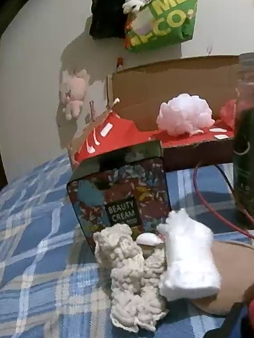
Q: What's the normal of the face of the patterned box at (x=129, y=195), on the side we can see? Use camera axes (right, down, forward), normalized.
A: (-0.07, 0.36, -0.93)
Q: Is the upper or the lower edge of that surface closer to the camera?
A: the upper edge
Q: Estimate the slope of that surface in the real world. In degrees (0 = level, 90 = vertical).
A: 90 deg
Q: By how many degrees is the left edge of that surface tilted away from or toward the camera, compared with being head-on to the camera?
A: away from the camera by 3 deg
